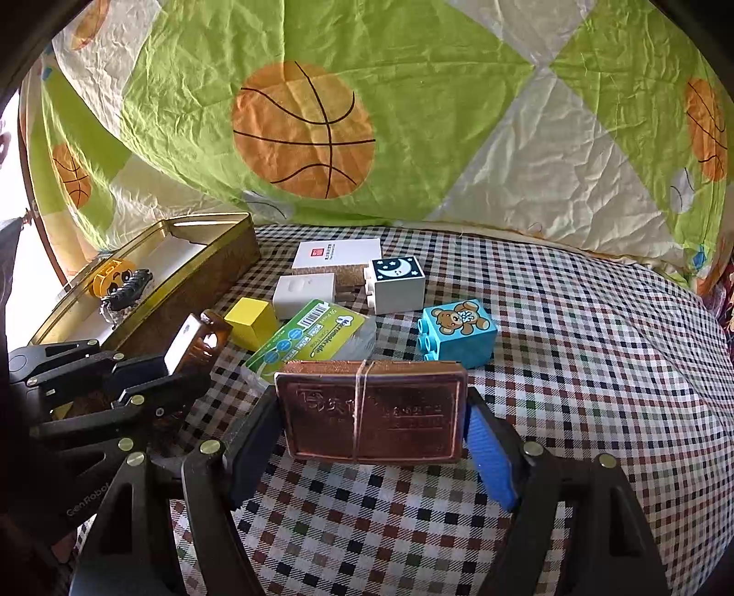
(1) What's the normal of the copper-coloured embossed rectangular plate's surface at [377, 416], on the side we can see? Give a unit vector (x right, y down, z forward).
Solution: (-0.12, 0.04, -0.99)
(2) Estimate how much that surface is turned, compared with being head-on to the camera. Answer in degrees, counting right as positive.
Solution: -6
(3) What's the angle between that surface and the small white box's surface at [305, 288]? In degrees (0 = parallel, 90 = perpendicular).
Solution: 52°.
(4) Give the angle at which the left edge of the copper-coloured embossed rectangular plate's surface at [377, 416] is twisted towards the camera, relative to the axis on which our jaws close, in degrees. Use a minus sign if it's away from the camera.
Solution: -7
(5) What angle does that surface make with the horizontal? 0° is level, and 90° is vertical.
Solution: 53°.
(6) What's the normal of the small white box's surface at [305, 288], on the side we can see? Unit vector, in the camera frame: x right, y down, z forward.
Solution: (-0.04, -0.76, -0.65)
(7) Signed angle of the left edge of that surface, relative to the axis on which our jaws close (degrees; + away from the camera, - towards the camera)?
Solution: 2
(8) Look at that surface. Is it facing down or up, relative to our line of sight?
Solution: Up.
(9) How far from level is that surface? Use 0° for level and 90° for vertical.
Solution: 2°.
